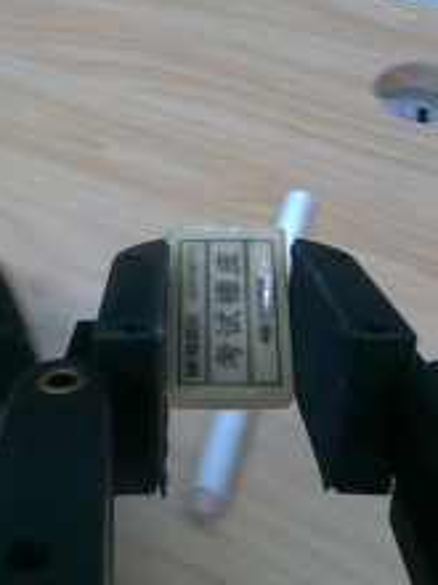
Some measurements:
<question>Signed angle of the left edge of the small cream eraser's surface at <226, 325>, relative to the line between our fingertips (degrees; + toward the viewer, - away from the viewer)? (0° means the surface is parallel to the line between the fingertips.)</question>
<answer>-1</answer>
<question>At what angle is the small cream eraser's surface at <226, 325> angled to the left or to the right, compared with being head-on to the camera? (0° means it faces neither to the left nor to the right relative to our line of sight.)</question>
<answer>right by 5°</answer>
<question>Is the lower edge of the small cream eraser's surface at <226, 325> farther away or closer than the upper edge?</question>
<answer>closer</answer>
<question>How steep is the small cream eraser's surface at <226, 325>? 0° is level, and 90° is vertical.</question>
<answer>11°</answer>
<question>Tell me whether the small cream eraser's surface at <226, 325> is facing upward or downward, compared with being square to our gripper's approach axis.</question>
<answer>up</answer>
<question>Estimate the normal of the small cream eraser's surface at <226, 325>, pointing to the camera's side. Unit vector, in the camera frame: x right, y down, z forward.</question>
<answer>[0.07, -0.36, -0.93]</answer>
